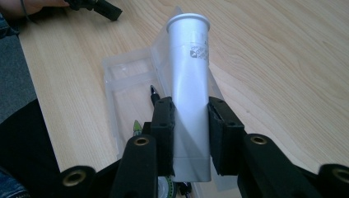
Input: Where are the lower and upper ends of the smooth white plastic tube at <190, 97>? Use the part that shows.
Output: <191, 181> and <190, 13>
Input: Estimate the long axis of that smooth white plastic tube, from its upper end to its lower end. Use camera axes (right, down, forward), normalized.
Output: (-0.01, 0.99, -0.15)
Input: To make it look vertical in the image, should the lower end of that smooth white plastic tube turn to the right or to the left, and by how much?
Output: 0 deg
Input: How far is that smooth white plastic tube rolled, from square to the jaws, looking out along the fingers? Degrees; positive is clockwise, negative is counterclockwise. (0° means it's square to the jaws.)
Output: 0
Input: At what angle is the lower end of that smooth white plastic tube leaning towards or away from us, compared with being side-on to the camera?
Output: 11 deg towards
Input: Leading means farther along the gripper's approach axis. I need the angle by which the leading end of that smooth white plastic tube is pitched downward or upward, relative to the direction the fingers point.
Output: 64 deg up
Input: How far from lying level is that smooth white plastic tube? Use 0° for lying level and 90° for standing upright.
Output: 17 deg
